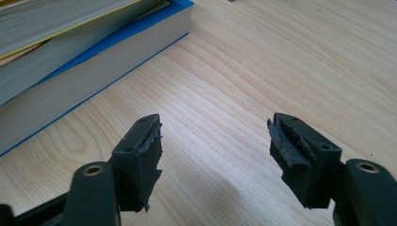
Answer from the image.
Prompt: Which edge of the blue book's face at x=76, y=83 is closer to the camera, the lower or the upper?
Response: Upper.

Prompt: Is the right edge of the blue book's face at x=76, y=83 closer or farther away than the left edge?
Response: Farther away.

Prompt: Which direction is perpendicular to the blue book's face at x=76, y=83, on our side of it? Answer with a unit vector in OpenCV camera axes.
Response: x=0.78, y=0.57, z=-0.24

